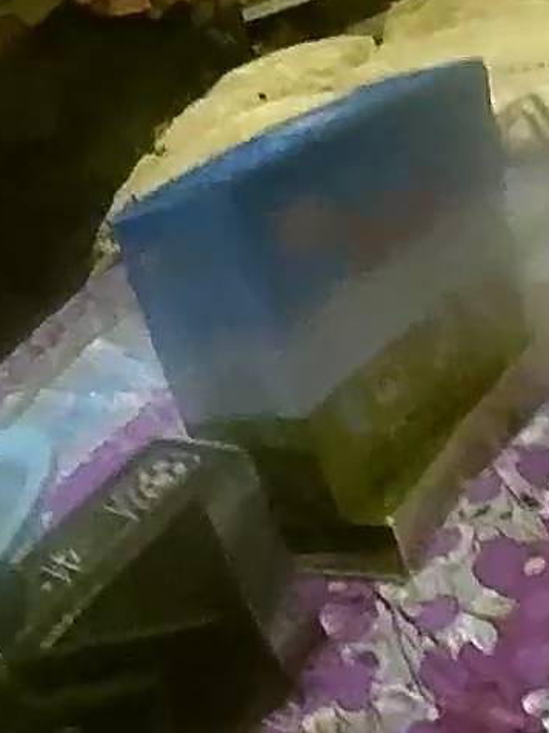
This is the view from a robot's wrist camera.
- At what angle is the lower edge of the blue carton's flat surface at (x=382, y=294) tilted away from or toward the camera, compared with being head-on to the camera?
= 1 degree toward the camera.
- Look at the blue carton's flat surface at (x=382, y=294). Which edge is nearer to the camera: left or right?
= The left edge.
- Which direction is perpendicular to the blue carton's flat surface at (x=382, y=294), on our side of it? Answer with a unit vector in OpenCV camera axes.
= (0.68, 0.00, -0.73)
